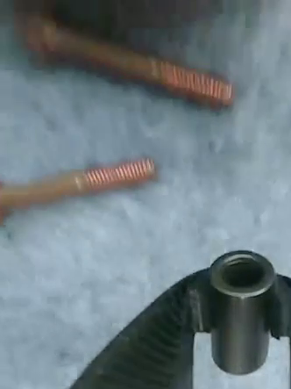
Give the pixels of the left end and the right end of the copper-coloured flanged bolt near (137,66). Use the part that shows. (24,30) and (233,98)
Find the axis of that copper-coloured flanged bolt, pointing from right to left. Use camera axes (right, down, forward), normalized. [-0.95, -0.27, 0.13]
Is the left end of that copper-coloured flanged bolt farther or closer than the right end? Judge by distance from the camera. farther
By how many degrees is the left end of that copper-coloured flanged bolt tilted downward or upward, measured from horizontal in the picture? upward by 18°
